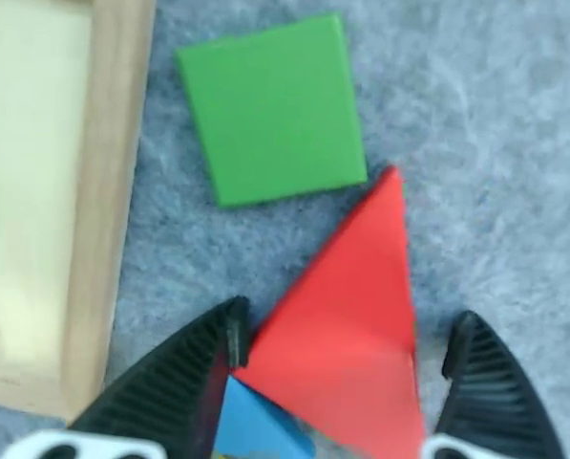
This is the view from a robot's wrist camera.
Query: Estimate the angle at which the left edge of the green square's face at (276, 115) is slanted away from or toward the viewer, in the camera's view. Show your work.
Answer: Normal (right, down, forward): x=-0.04, y=0.31, z=-0.95
Result: away by 3°
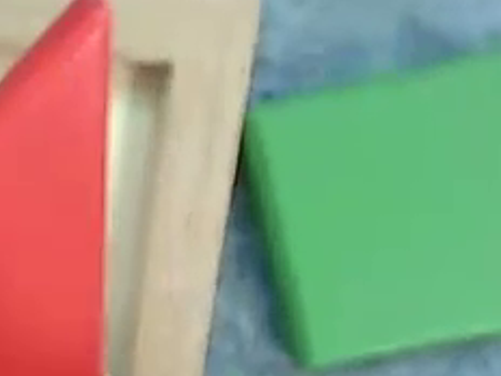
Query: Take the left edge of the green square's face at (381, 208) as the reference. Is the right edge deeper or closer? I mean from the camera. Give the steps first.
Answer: Normal (right, down, forward): x=0.16, y=0.02, z=-0.99
Result: deeper
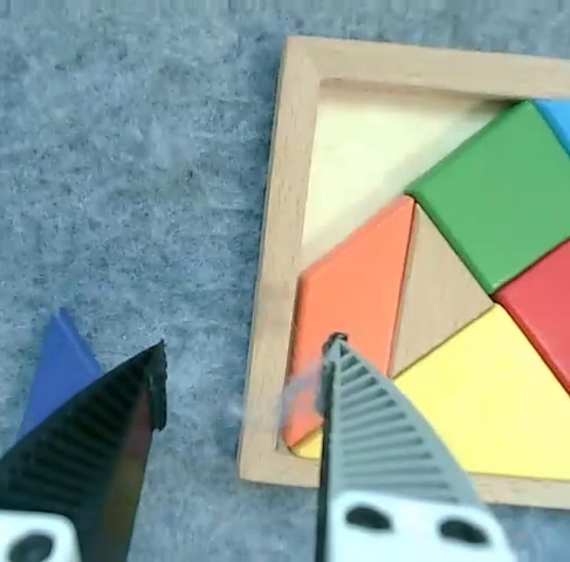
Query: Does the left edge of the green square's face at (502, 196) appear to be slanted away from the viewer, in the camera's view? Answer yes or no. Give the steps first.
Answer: Normal (right, down, forward): x=0.15, y=0.15, z=-0.98
Result: no
